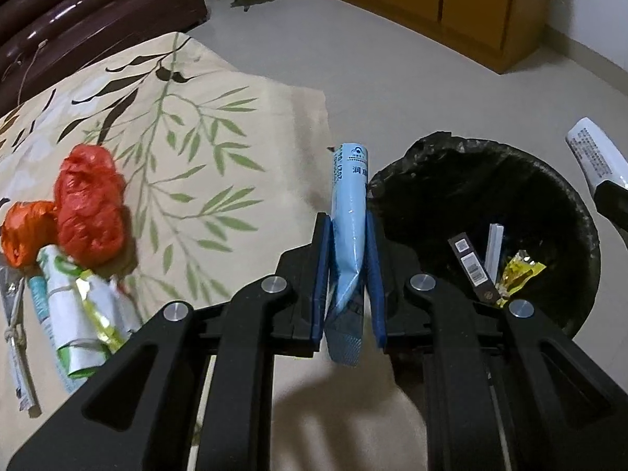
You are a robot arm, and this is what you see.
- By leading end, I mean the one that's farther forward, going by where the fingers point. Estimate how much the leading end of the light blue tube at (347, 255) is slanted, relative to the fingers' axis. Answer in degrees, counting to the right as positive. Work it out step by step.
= Ends: upper (349, 143); lower (345, 365)
Axis, lower to upper (right, down, forward): (0.07, -0.92, 0.38)
Fingers: (0.08, -0.53, 0.85)
Result: 2
